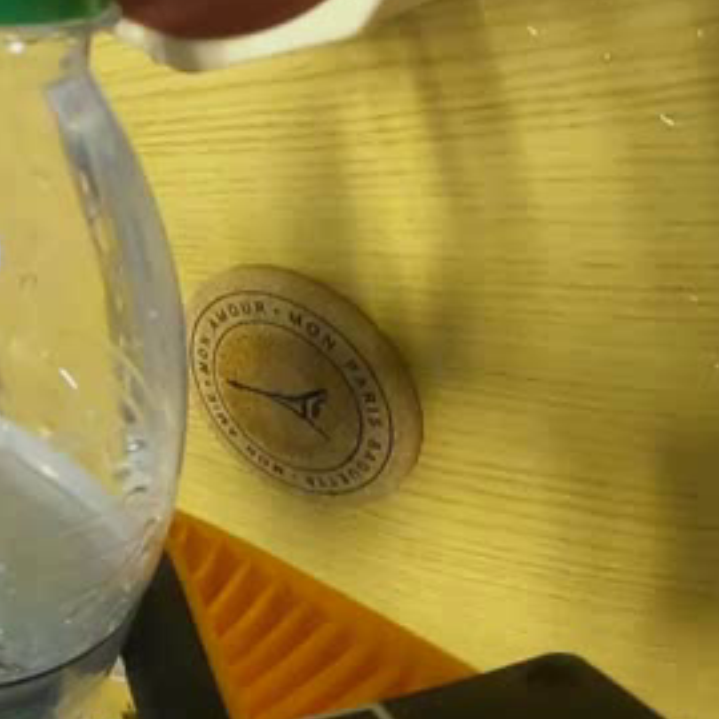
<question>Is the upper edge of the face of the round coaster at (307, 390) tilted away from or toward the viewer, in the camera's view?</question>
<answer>toward</answer>
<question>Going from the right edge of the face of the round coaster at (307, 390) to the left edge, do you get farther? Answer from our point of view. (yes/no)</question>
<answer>yes</answer>
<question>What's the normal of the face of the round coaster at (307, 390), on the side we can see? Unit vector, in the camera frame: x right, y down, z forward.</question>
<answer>[-0.59, 0.50, -0.64]</answer>
